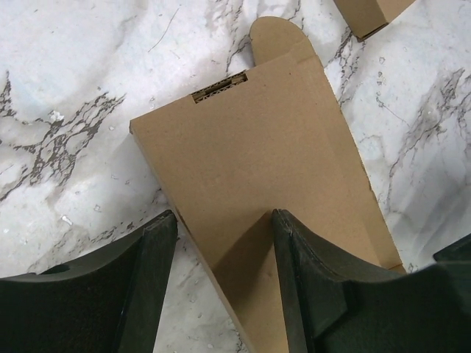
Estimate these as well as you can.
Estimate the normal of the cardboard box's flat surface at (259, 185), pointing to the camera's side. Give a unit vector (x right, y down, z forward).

(0.32, 0.02, -0.95)

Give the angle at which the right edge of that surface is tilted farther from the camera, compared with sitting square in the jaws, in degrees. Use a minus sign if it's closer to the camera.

19

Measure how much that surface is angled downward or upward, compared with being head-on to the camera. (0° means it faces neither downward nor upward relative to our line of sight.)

3 deg down

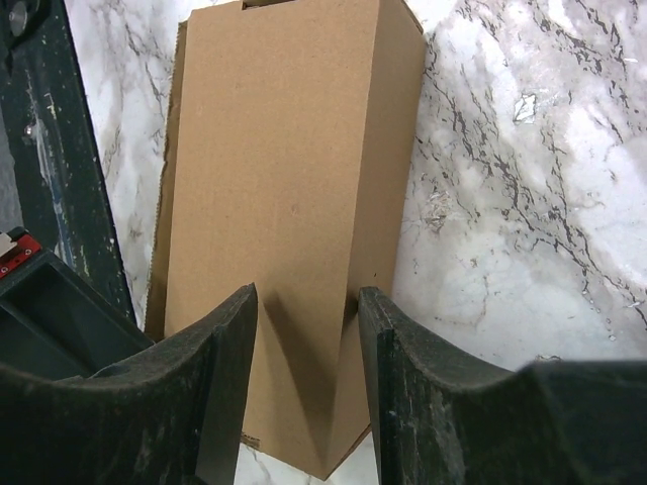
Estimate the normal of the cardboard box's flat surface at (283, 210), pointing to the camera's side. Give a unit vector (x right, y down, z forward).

(-0.48, 0.00, -0.88)

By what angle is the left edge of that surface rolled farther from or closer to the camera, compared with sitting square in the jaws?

29 deg farther

